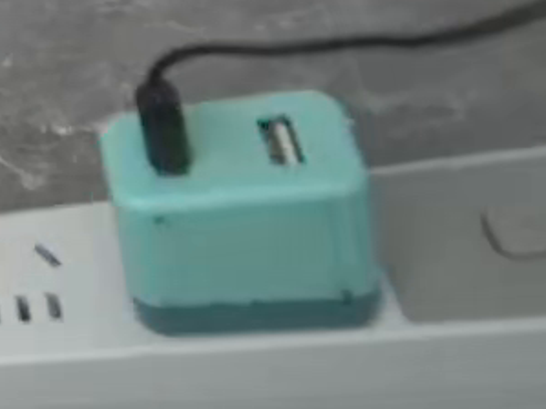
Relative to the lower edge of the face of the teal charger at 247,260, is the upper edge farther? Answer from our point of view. No.
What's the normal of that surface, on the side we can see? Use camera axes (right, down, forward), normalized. [0.06, 0.67, -0.74]
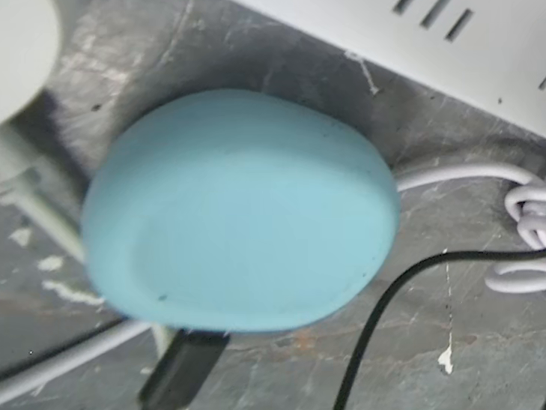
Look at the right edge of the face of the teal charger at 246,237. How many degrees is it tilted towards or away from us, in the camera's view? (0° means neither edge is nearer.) Away by 3 degrees.
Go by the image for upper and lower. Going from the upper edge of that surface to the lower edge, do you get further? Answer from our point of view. Yes.
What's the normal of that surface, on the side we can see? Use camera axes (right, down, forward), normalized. [0.06, 0.60, -0.80]
